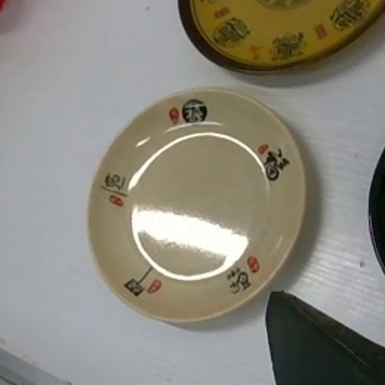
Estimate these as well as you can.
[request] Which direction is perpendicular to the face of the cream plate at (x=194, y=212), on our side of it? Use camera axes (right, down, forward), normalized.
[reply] x=-0.43, y=-0.23, z=-0.87
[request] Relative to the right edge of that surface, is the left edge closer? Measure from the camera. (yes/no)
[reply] No
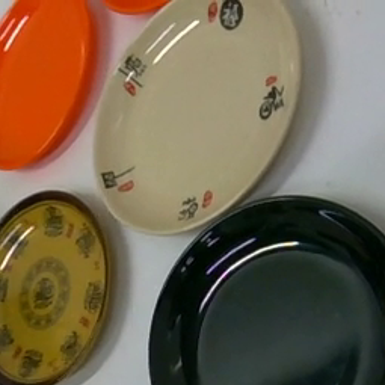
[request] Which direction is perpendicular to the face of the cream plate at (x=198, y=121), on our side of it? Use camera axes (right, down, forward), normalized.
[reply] x=-0.59, y=-0.28, z=-0.75
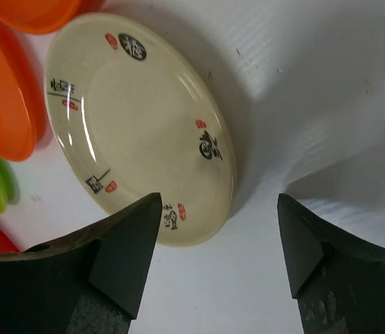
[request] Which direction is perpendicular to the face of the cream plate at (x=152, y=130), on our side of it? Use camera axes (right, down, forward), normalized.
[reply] x=-0.56, y=0.44, z=-0.70
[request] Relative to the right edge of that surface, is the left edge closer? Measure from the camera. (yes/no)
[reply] No
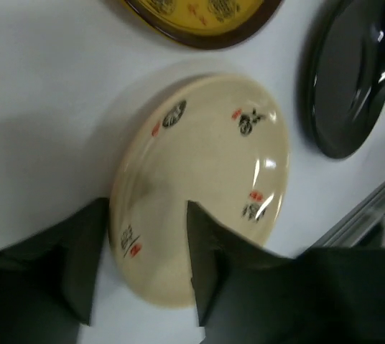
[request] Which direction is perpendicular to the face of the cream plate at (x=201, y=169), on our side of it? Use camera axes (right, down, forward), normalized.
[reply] x=0.66, y=0.26, z=-0.70
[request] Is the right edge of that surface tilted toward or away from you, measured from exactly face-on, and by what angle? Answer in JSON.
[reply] {"direction": "away", "degrees": 45}
